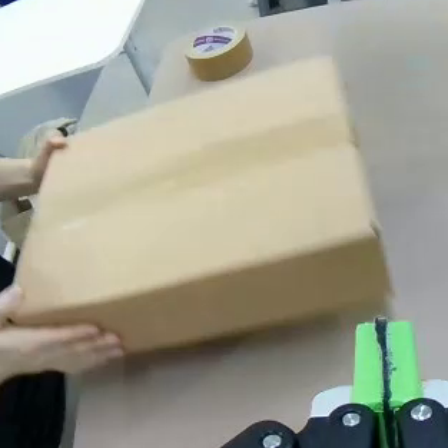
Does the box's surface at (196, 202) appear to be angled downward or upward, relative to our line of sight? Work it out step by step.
Normal (right, down, forward): x=-0.37, y=-0.58, z=-0.73
Result: Up
